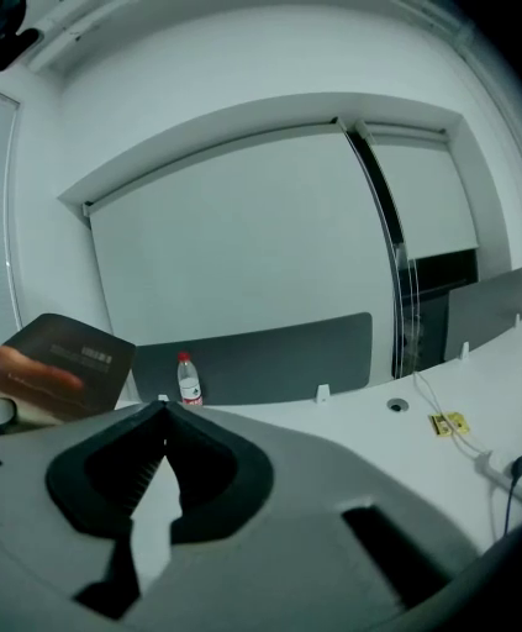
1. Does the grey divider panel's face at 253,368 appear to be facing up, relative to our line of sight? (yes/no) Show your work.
Normal (right, down, forward): x=0.10, y=0.21, z=-0.97
Result: no
